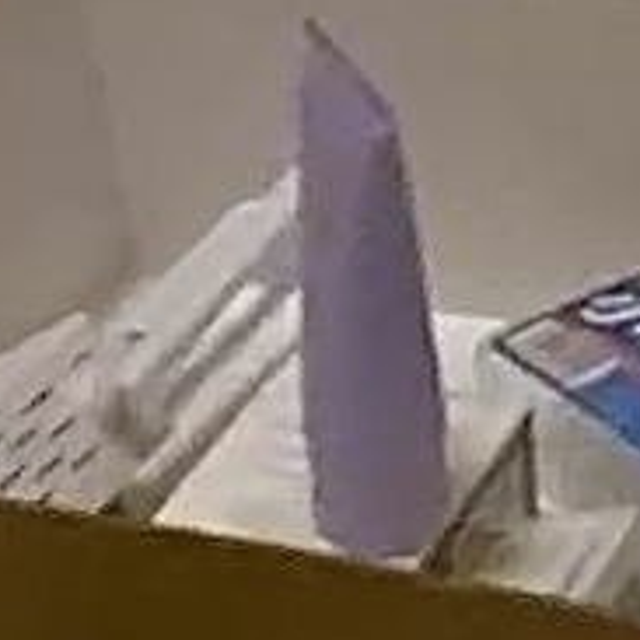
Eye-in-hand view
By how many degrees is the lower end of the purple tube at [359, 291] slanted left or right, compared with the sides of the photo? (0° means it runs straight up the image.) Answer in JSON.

{"direction": "right", "degrees": 5}

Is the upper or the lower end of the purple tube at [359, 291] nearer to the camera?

The upper end

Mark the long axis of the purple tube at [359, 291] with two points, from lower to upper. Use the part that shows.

[380, 559] and [335, 24]

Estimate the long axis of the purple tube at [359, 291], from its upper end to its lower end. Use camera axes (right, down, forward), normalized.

[0.07, 0.82, 0.57]

